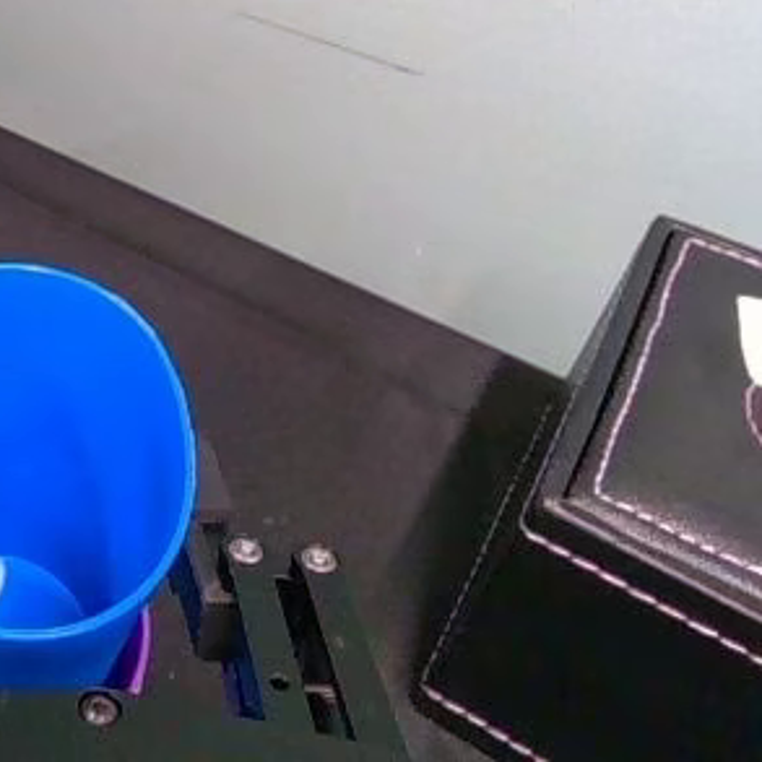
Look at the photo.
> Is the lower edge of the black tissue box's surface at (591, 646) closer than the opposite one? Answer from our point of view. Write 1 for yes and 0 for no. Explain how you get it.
Normal (right, down, forward): (-0.38, 0.60, -0.70)
Result: 0
